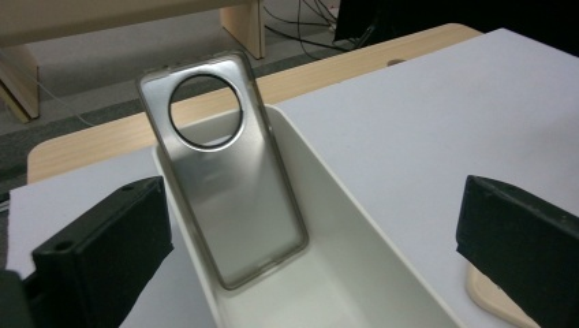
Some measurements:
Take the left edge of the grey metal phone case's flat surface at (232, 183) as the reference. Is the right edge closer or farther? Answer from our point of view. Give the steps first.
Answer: Normal (right, down, forward): x=0.42, y=0.07, z=-0.91
Result: farther
